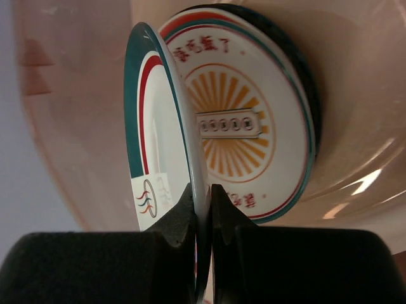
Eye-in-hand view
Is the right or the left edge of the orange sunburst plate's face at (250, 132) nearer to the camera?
The right edge

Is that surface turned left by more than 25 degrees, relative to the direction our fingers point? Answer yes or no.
Yes

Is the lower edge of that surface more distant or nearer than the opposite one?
More distant

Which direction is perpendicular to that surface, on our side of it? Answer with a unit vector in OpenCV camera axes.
(-0.67, 0.38, -0.64)

